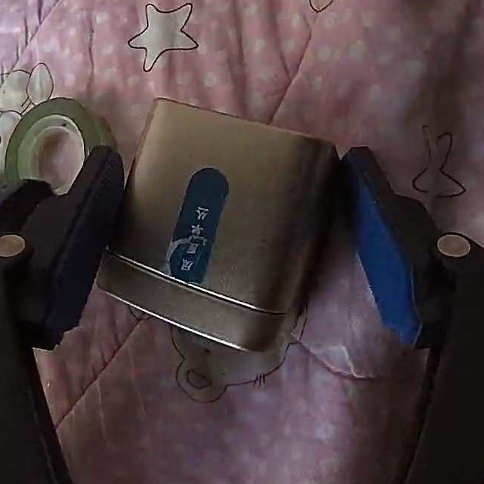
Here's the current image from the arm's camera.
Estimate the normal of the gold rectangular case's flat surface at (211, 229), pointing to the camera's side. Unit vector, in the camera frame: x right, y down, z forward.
x=-0.18, y=0.07, z=-0.98
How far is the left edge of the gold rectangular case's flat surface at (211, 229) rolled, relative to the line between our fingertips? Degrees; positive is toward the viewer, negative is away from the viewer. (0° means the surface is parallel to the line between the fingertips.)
-12
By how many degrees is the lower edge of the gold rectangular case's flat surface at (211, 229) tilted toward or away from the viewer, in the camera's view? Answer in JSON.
{"direction": "away", "degrees": 3}
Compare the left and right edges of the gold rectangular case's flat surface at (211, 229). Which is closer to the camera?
The right edge.
